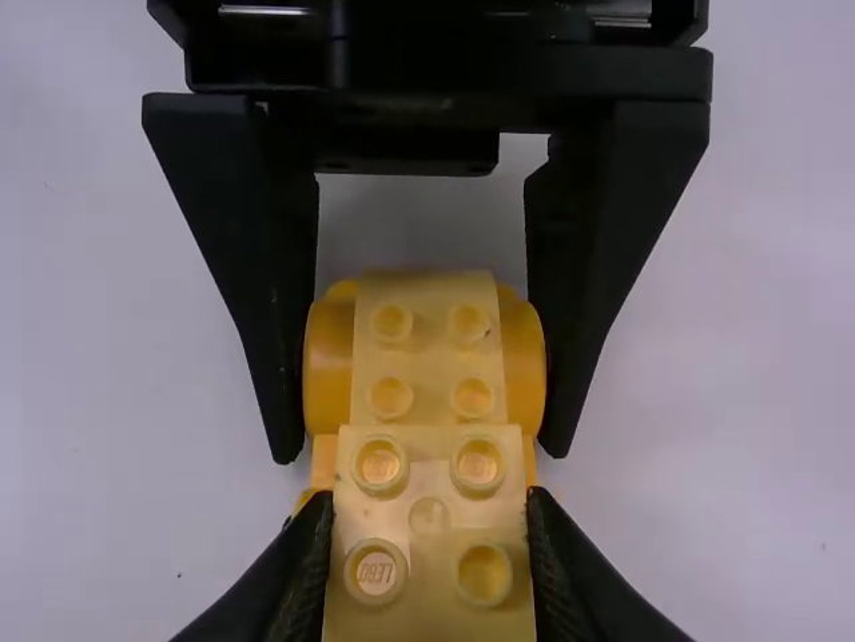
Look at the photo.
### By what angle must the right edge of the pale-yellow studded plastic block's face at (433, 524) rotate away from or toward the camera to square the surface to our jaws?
turn it 1 degree toward the camera

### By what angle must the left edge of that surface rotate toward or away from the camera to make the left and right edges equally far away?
0 degrees

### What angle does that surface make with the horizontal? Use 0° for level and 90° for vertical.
5 degrees

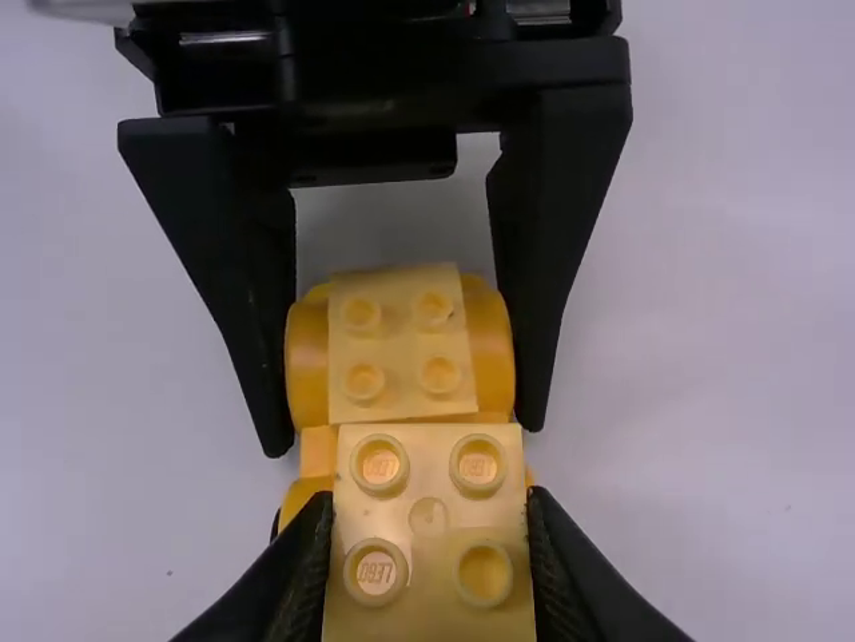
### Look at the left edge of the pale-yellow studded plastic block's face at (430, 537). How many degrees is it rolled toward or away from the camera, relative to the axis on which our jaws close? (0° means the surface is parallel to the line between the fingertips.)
1 degree away from the camera

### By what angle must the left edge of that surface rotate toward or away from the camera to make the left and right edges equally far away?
turn it 2 degrees toward the camera

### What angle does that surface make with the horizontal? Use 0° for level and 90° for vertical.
7 degrees

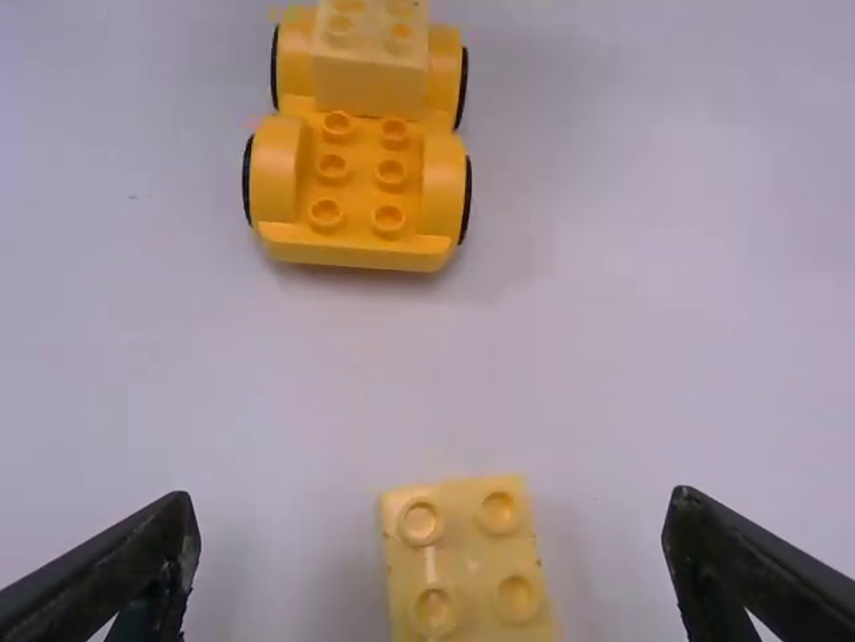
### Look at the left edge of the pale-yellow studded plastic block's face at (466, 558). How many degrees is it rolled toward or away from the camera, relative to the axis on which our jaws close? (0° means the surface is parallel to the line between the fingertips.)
11 degrees toward the camera

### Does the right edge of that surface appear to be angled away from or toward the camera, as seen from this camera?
away from the camera

